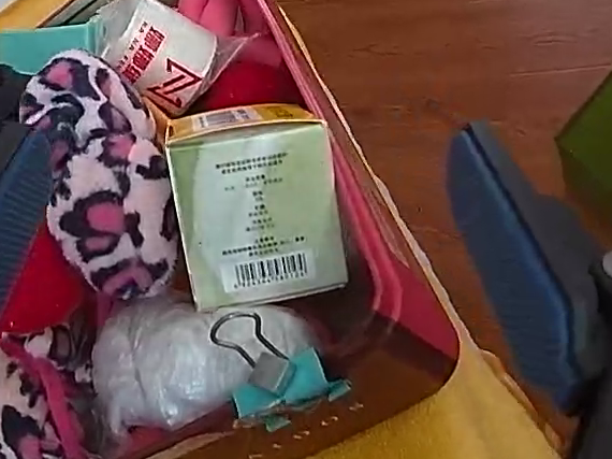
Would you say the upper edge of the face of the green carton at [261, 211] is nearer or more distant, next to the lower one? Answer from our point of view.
Nearer.
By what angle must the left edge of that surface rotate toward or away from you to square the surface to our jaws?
Turn it away from me by 5 deg.
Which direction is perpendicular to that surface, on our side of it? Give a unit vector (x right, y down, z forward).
(0.19, 0.27, -0.95)
